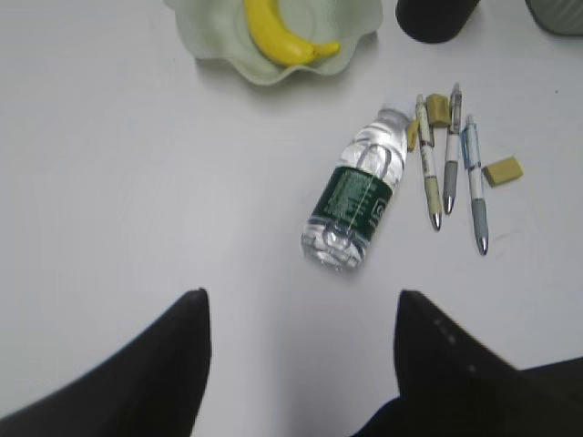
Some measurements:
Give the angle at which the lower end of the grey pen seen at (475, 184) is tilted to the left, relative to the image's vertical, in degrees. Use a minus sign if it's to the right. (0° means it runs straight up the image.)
-7

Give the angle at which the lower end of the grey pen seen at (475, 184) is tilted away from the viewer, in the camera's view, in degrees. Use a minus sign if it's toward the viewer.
-16

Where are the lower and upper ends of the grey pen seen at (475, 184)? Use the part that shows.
(484, 254) and (466, 115)

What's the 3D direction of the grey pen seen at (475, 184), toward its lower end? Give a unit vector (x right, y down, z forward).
(0.02, 0.97, -0.23)

